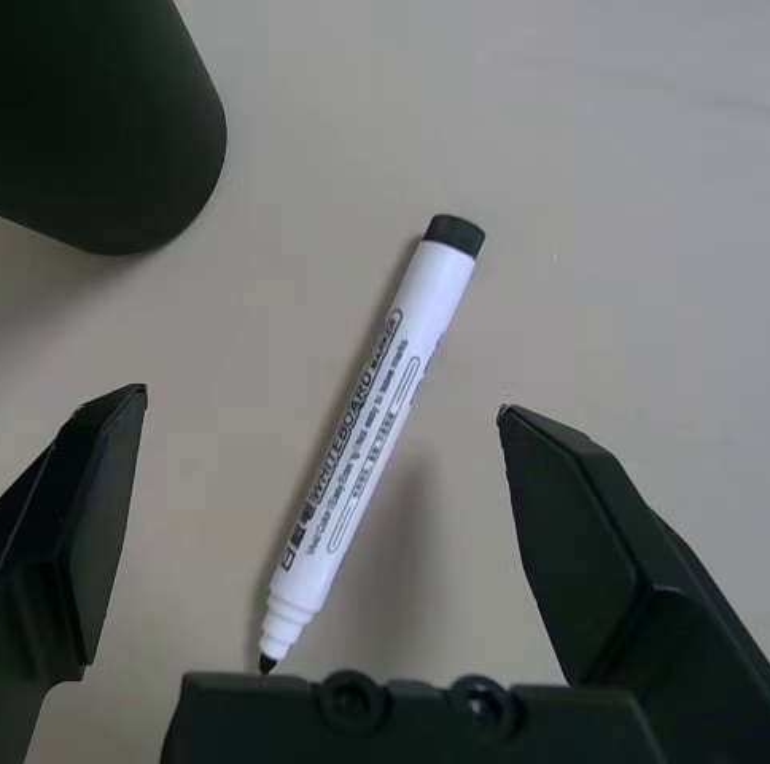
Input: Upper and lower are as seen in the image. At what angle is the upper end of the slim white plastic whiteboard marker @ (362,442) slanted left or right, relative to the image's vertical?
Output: 24° right
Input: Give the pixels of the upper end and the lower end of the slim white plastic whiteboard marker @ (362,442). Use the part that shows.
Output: (460,218) and (262,668)
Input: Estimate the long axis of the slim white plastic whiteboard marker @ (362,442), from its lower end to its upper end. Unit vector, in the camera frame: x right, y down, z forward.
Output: (0.40, -0.92, 0.03)
